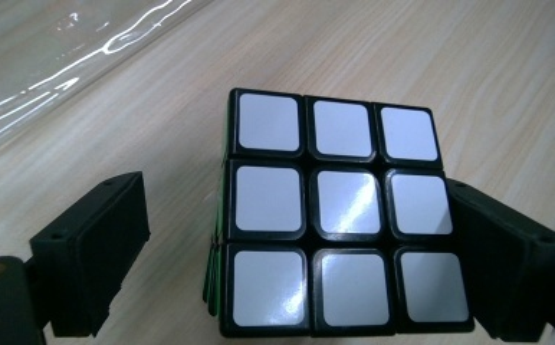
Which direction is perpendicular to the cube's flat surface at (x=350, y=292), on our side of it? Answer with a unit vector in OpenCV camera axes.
x=0.20, y=-0.31, z=-0.93
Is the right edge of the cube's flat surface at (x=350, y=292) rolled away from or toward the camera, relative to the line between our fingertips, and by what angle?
Away from the camera by 7°
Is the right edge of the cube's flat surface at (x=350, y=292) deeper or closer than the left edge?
Deeper
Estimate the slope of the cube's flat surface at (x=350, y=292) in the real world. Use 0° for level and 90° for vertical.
2°
